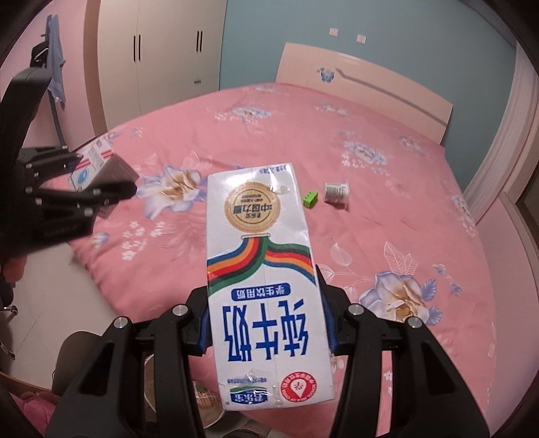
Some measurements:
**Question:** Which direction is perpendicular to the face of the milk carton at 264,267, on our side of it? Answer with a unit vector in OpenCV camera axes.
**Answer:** [-0.03, -0.42, -0.91]

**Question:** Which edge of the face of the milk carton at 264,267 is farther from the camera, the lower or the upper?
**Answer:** the upper edge

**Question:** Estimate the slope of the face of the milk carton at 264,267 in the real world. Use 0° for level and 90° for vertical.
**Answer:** 21 degrees

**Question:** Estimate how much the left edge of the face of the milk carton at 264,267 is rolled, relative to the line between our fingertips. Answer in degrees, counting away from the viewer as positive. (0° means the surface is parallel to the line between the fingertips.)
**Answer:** 3

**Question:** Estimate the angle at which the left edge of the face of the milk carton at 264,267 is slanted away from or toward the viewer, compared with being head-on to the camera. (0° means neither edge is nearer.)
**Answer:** away from the viewer by 3 degrees

